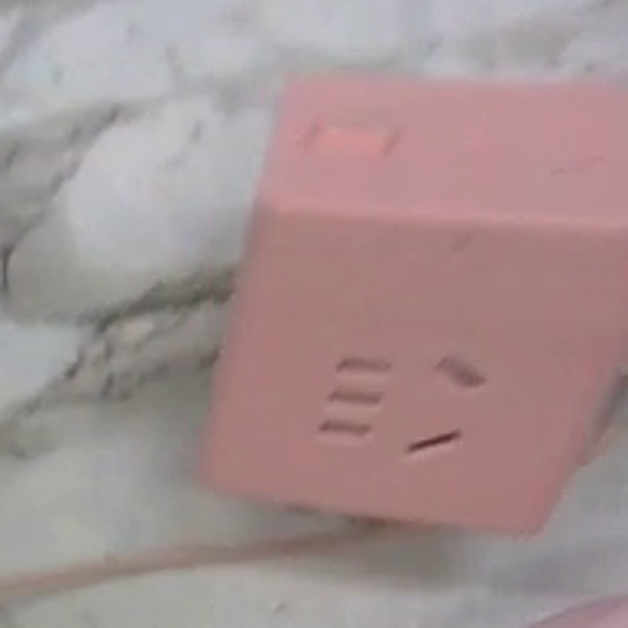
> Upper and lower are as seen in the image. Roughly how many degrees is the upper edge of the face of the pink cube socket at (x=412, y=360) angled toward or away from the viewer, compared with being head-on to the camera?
28 degrees toward the viewer
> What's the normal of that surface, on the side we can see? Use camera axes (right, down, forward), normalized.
x=-0.03, y=0.45, z=-0.89
